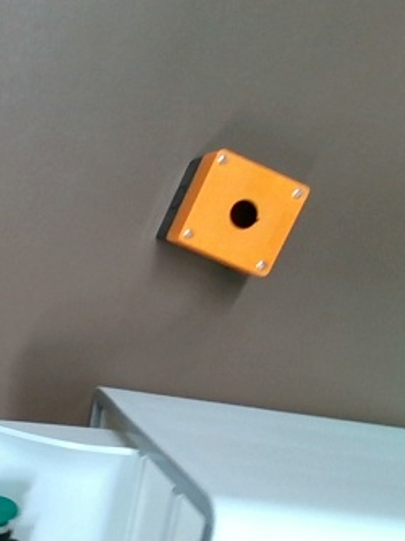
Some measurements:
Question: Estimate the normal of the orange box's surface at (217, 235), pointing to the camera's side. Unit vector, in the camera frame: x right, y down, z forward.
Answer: [0.36, 0.06, -0.93]

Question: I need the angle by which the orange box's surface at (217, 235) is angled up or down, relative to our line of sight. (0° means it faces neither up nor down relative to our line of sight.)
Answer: 1° down.

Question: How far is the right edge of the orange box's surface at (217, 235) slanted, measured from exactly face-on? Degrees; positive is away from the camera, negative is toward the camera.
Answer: 22

